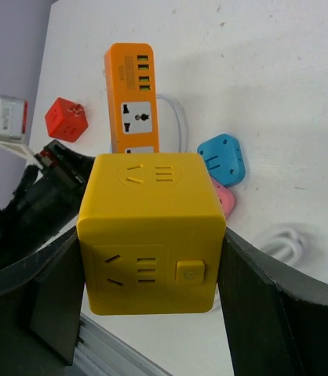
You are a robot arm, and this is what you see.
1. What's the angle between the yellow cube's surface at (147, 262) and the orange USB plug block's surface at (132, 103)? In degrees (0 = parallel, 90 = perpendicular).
21°
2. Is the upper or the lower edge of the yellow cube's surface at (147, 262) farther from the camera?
the lower edge
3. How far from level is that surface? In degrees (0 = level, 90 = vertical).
55°
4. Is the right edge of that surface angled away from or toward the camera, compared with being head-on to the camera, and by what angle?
0°
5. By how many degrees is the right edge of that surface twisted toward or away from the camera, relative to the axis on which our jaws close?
away from the camera by 1°
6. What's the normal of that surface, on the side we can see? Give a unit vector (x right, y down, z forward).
(0.04, 0.45, -0.89)
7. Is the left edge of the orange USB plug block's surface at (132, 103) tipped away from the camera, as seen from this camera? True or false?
false
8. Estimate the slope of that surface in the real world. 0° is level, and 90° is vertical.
61°
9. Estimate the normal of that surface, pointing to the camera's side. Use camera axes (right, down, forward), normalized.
(0.28, 0.17, -0.94)
